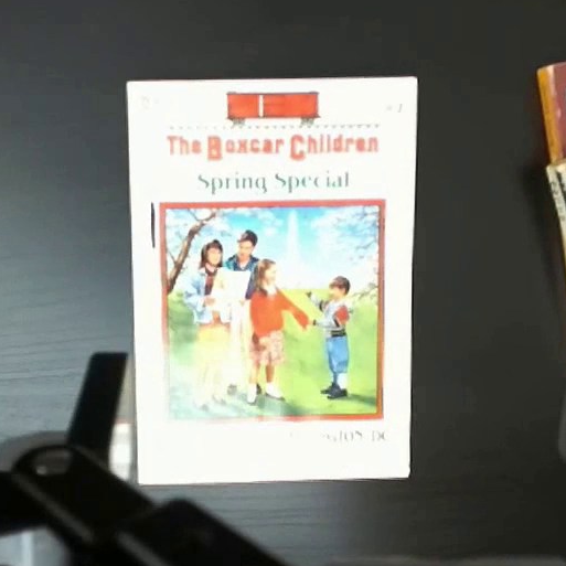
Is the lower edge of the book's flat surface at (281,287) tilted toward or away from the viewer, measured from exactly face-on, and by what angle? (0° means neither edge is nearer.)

7 degrees away

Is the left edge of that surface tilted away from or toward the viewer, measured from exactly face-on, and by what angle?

8 degrees toward

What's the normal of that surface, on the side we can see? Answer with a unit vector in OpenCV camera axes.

(0.15, 0.11, -0.98)

